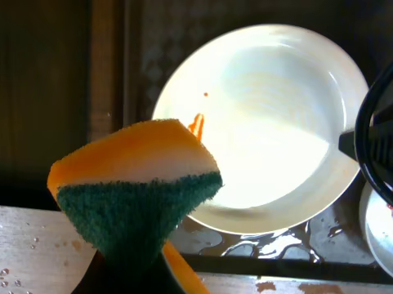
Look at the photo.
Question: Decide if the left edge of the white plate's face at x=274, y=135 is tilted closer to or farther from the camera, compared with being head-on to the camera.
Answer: Closer

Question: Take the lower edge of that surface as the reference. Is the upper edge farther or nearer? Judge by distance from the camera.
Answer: Nearer

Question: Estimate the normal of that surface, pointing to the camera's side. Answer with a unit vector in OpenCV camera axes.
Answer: [0.16, 0.26, -0.95]

